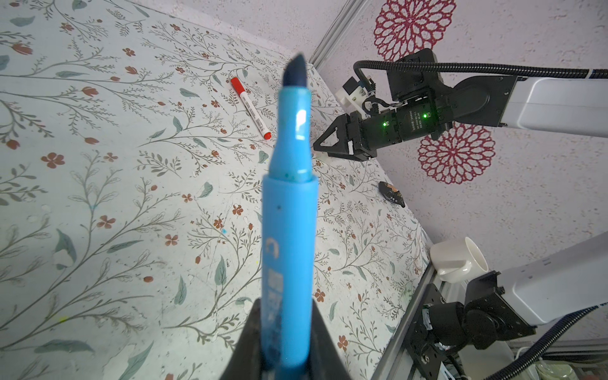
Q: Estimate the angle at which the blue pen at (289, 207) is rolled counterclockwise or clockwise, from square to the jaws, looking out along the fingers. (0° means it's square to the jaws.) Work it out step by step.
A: Ends: upper (296, 54); lower (280, 379)
Axis, lower to upper (right, down, forward): [0.06, -0.99, -0.14]
Fingers: [-0.08, -0.46, 0.89]
Result: 3 degrees clockwise.
